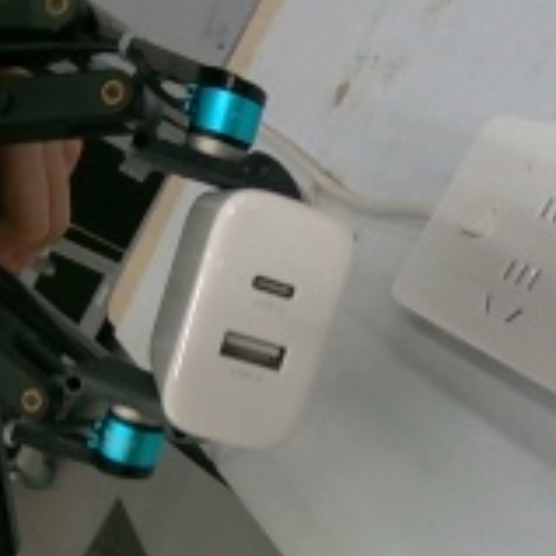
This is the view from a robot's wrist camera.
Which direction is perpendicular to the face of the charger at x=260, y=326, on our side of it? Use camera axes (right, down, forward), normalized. x=0.13, y=0.02, z=-0.99
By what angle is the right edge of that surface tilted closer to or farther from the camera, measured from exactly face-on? 6 deg farther
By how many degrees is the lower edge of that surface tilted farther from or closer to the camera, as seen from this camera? 5 deg farther
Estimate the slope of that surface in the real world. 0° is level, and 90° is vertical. 65 deg
